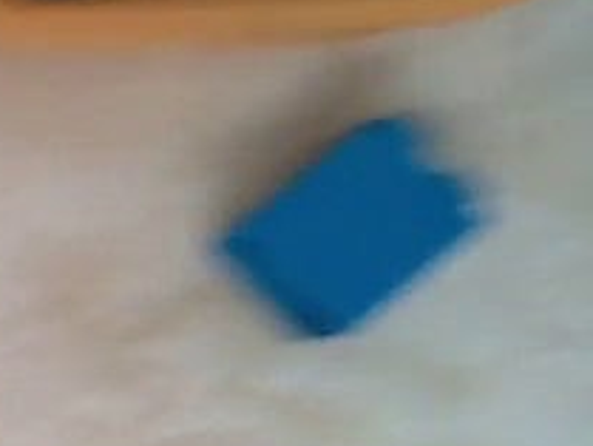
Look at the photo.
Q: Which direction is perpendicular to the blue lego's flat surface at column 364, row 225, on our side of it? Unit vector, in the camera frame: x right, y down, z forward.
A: [0.28, -0.12, -0.95]
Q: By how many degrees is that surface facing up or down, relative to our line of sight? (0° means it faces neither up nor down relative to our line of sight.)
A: up by 7 degrees
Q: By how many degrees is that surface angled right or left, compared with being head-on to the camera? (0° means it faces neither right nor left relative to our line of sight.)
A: right by 19 degrees
